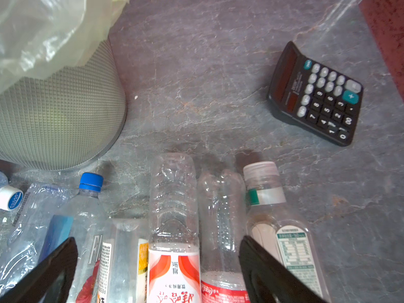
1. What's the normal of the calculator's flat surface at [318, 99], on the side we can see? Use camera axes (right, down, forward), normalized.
[0.28, -0.25, -0.93]
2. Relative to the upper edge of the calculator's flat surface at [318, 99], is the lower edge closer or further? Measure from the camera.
Closer.
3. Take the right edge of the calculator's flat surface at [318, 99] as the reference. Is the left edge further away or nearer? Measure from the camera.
Nearer.
